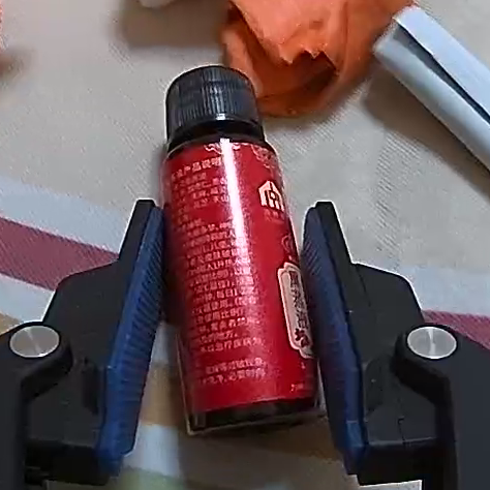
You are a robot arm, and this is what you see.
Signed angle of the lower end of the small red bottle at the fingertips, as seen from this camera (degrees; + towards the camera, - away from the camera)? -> 24
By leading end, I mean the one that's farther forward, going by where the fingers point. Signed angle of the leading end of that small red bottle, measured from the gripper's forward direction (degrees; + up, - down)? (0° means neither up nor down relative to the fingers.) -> 36
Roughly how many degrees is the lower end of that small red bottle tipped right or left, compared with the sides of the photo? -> 8° right
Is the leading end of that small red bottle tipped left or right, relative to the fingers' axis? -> left
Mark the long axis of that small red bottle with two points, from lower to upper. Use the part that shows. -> (x=256, y=428) and (x=205, y=66)
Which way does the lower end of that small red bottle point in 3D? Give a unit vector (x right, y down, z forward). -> [0.14, 0.91, -0.38]
